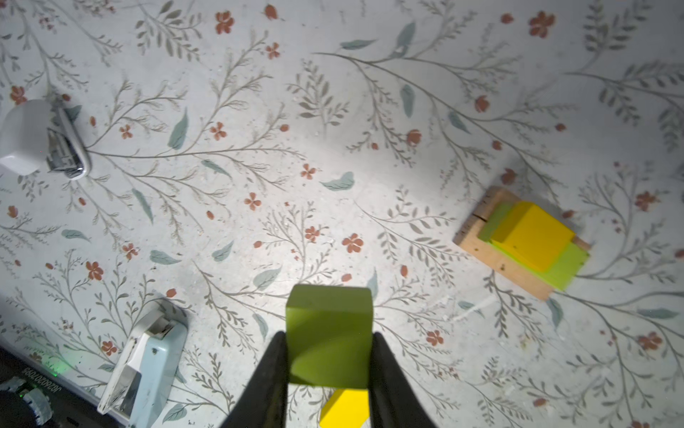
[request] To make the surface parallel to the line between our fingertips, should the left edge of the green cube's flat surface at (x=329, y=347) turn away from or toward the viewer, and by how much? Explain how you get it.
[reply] Normal (right, down, forward): (-0.06, 0.25, -0.97)
Line between the fingertips: (1.00, 0.00, 0.06)
Result: turn it 7° toward the viewer
